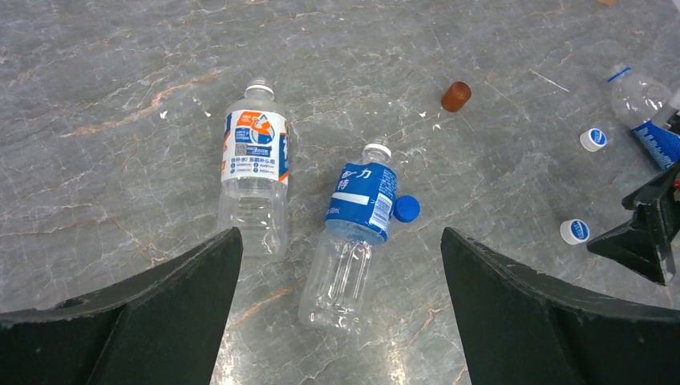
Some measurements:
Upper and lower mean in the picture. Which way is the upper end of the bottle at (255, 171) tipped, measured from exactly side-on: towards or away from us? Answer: Away from us.
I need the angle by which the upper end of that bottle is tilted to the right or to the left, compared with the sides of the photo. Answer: 1 deg to the right.
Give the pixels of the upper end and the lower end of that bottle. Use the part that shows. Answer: (257, 78) and (253, 261)
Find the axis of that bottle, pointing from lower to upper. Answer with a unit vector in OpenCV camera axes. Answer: [-0.05, -0.96, 0.28]
